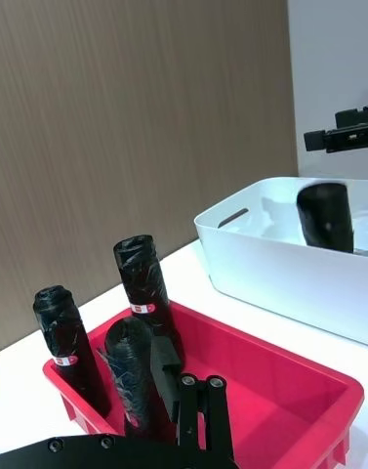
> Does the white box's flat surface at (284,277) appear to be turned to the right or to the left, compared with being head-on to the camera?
To the left.
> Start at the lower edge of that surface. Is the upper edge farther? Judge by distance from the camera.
No.
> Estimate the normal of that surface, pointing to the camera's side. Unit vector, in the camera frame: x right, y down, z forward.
[-0.67, 0.48, -0.57]
